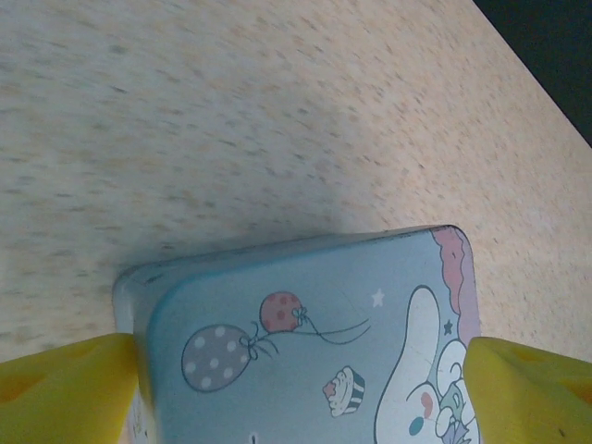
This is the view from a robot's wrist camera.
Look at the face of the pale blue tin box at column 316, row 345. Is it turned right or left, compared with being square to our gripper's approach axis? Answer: right
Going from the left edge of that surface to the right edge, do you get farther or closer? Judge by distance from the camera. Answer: farther
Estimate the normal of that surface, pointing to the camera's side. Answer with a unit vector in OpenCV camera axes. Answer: (0.54, -0.07, -0.84)
